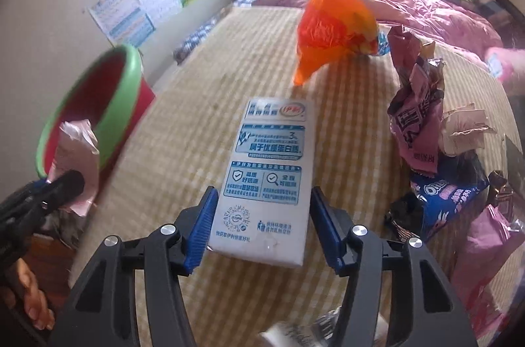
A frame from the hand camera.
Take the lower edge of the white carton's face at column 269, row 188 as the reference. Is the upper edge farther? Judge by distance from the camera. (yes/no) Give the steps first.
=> Normal (right, down, forward): (-0.18, -0.36, -0.91)
Result: Yes.
